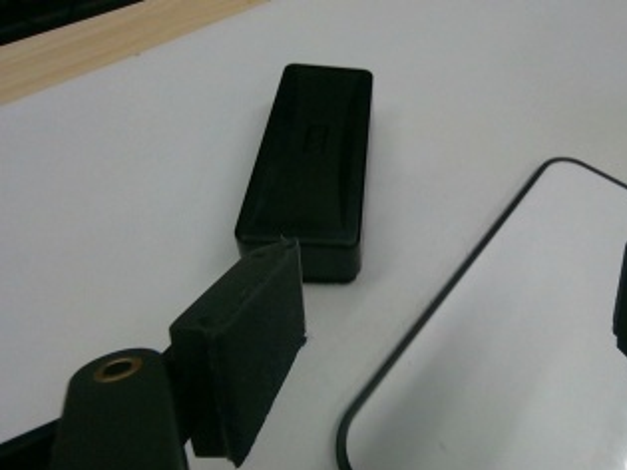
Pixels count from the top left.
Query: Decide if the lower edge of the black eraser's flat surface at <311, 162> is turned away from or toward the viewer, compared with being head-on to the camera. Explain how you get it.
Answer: Normal (right, down, forward): x=-0.09, y=-0.60, z=-0.79
Result: Toward
